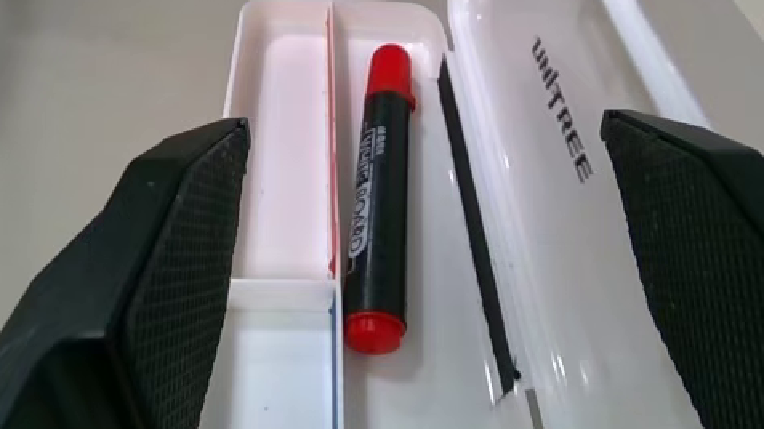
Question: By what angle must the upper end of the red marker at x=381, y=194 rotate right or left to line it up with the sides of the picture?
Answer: Turn it 4° left.

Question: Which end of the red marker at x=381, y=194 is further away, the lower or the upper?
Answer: The upper end.

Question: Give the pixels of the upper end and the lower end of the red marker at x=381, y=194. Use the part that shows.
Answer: x=391, y=45 and x=369, y=353

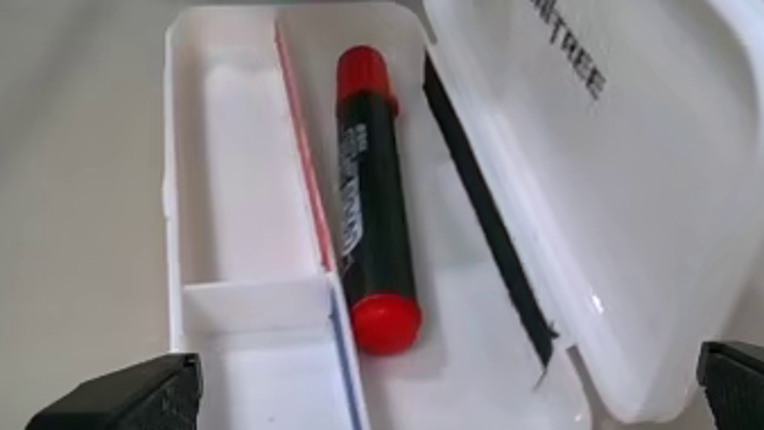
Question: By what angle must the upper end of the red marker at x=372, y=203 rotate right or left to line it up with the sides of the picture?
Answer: Turn it 5° right.

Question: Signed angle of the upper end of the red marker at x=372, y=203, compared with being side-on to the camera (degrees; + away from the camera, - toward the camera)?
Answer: 53

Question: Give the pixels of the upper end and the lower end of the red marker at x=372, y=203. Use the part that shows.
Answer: x=359, y=46 and x=385, y=355

